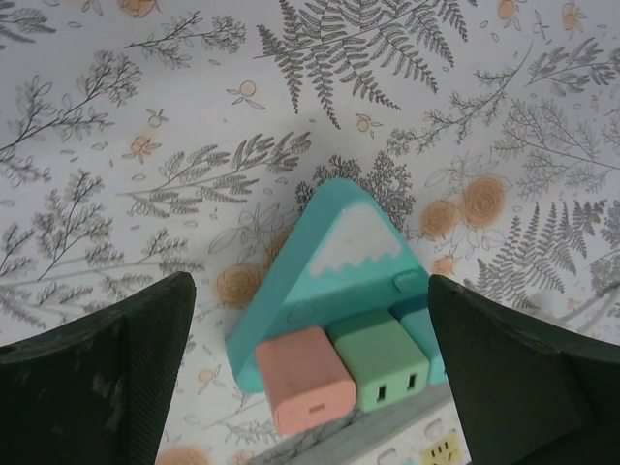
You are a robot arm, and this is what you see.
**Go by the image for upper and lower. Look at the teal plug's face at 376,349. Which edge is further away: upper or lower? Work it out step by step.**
Normal (right, down, forward): x=-0.03, y=-0.83, z=-0.55
Result: the upper edge

